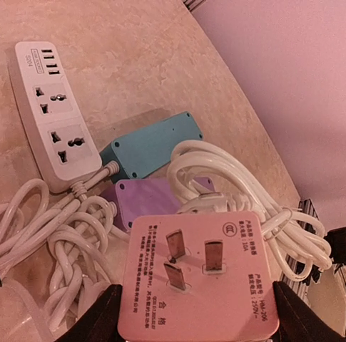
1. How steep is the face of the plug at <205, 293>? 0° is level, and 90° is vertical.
51°
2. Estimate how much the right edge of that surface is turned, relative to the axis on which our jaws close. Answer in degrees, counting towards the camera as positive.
1
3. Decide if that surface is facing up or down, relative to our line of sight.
Up
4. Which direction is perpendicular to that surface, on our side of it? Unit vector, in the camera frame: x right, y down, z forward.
[-0.10, -0.74, -0.67]
